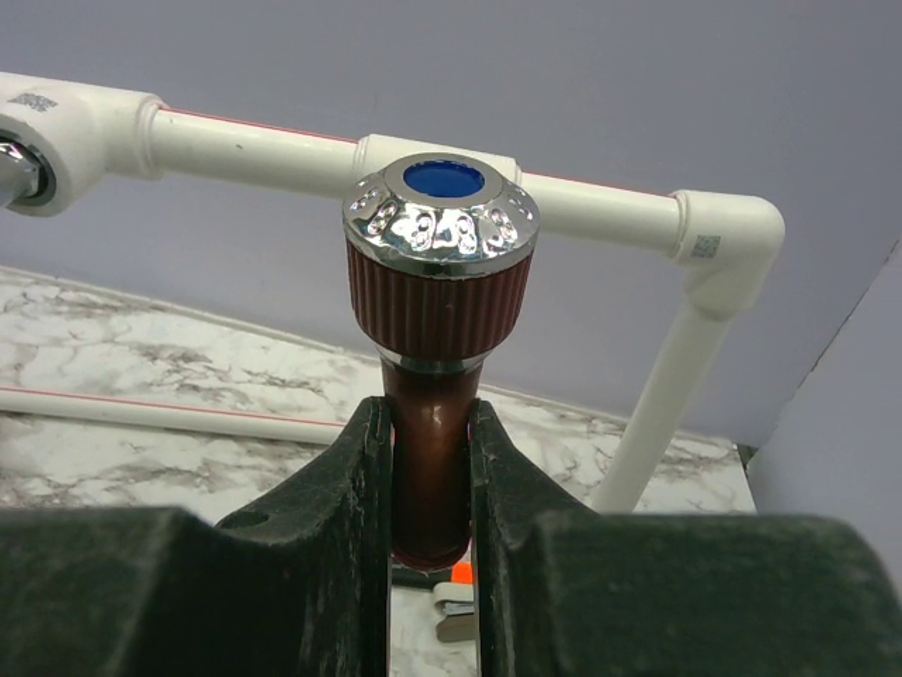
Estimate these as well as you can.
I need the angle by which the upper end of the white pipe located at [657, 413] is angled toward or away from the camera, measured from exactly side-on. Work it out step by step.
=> Ends: upper [708, 310]; lower [605, 515]
Axis, lower to upper (right, down, forward): x=0.15, y=-0.81, z=-0.57
Result: toward by 37 degrees
